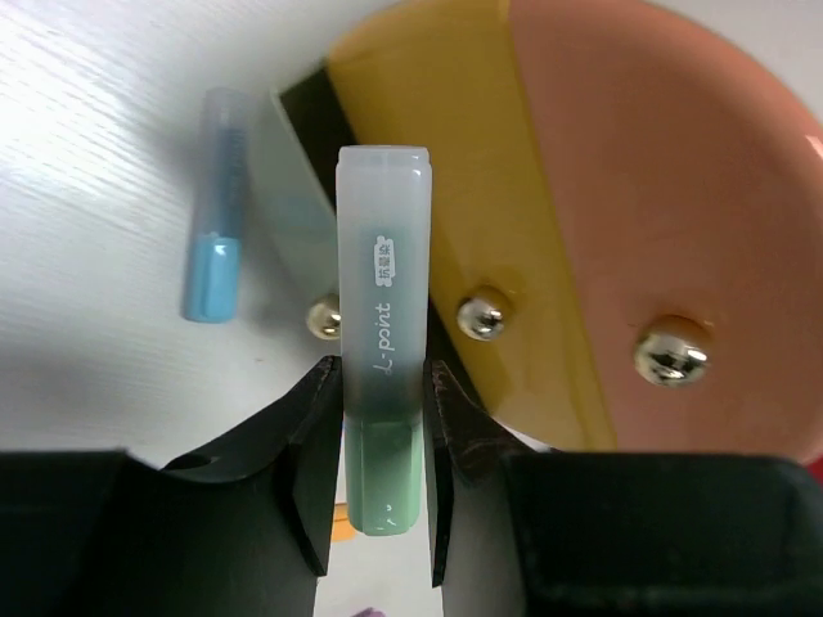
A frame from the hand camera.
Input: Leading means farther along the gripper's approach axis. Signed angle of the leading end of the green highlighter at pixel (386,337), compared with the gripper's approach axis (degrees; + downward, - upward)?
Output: -63
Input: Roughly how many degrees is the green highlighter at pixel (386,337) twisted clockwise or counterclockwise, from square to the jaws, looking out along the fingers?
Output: 1° clockwise
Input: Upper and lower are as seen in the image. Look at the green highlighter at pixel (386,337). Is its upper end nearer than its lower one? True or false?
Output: true
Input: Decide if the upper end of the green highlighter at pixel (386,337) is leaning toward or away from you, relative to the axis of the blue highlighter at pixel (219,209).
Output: toward me
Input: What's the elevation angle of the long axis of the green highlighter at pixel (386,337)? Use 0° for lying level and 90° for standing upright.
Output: 8°
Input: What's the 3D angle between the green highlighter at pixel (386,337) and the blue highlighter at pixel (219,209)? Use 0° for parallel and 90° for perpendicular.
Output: 21°
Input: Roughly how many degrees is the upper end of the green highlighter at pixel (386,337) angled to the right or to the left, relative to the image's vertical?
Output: 0°
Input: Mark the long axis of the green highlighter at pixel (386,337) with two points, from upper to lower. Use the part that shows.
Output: (388,146) and (384,535)
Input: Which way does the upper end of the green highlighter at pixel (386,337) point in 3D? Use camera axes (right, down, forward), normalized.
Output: [0.03, -0.92, -0.39]
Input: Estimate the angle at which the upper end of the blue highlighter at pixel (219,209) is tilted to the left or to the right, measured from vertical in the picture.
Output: 5° to the right
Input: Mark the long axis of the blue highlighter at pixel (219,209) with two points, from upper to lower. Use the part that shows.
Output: (230,89) and (209,322)
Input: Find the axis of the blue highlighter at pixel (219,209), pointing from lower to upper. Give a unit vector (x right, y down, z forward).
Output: [0.10, -0.99, -0.04]
